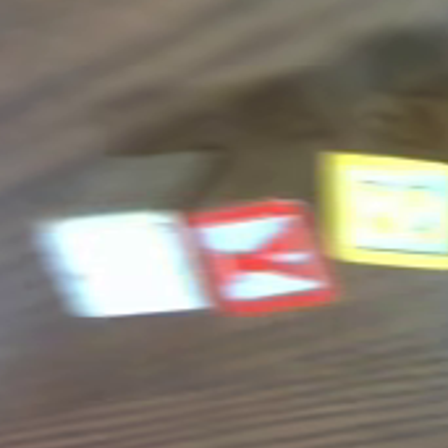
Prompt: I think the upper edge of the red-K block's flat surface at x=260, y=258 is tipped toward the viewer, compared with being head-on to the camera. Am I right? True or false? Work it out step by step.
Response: Normal (right, down, forward): [-0.38, 0.57, -0.73]
Result: True

